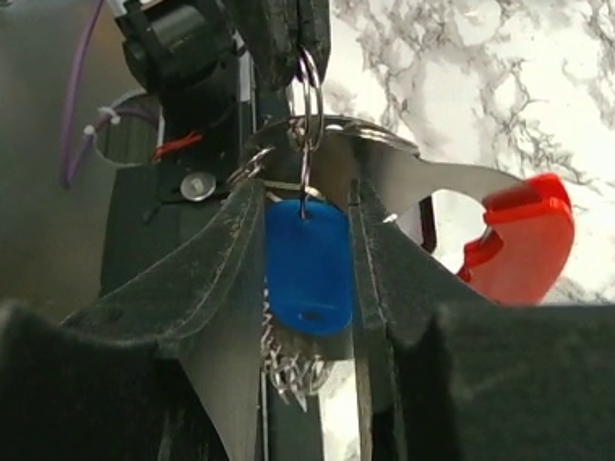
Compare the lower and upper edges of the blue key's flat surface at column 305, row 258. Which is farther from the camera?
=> lower
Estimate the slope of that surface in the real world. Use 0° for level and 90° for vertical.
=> 56°
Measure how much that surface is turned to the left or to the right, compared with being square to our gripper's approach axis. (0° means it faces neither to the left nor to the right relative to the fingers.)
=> 6° left
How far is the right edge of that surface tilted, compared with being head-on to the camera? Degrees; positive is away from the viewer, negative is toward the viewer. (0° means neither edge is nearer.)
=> -8
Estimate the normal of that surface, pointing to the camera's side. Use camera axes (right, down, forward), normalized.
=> x=-0.13, y=0.41, z=-0.90
